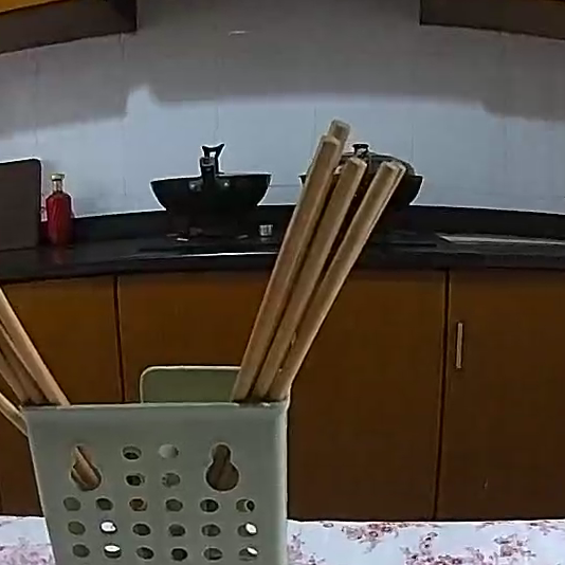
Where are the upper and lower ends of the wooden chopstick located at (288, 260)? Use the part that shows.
(340, 121) and (239, 402)

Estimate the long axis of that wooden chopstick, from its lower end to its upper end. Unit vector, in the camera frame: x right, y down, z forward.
[0.29, -0.83, -0.47]

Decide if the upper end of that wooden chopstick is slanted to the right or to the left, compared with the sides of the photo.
right

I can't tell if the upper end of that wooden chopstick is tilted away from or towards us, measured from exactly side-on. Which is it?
towards

